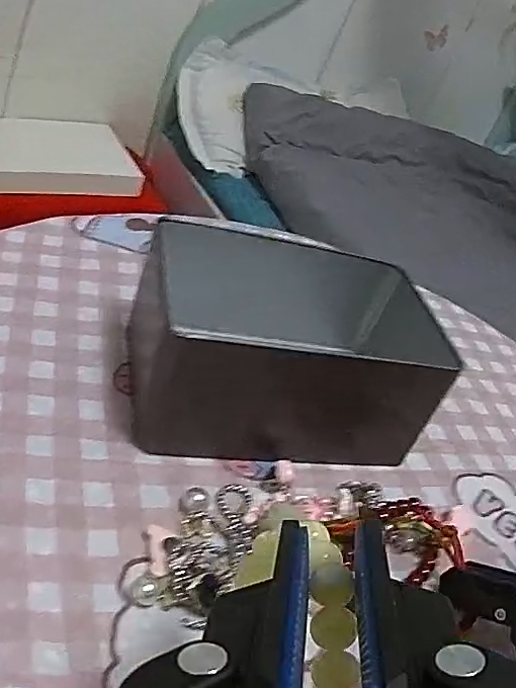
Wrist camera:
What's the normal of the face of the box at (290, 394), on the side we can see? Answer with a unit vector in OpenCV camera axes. [0.20, 0.63, -0.75]
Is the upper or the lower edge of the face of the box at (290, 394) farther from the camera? the lower edge
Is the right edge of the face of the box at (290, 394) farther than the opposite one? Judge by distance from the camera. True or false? true
